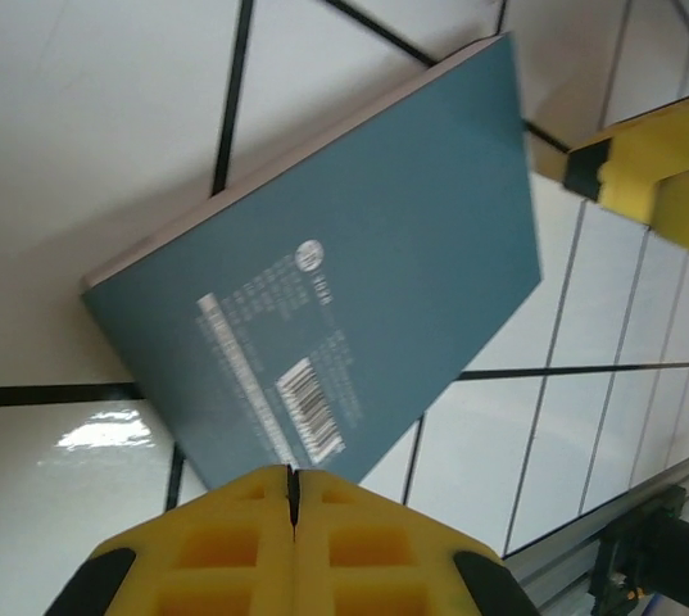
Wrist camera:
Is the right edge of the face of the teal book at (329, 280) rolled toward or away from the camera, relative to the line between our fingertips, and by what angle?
38 deg away

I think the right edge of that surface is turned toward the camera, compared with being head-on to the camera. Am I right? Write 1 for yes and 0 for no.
0

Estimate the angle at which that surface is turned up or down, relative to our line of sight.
11 deg down

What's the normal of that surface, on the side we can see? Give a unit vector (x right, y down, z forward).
[0.69, 0.18, -0.70]

